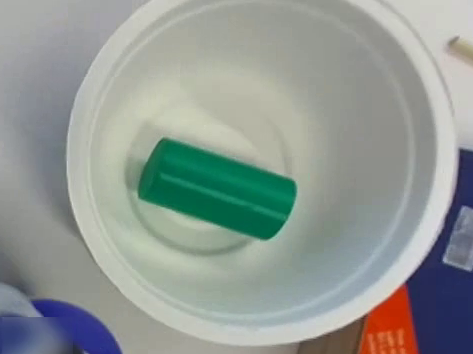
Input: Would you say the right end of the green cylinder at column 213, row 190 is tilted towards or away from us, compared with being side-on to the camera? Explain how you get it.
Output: Ends: right column 288, row 219; left column 144, row 164
Axis, left to right (right, down, forward): [0.87, 0.40, 0.30]
Result: Away from us
